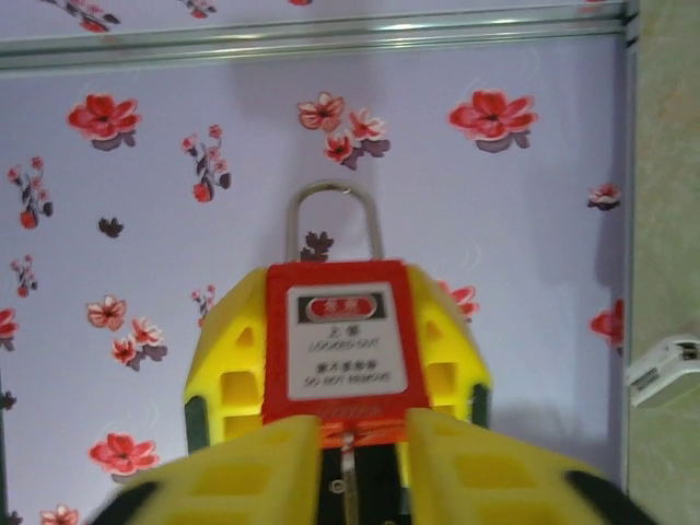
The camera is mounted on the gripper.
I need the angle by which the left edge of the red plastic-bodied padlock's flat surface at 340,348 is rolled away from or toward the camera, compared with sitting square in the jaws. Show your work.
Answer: Normal (right, down, forward): (0.03, -0.59, -0.80)
Line between the fingertips: (1.00, -0.03, -0.02)
Result: toward the camera by 4°
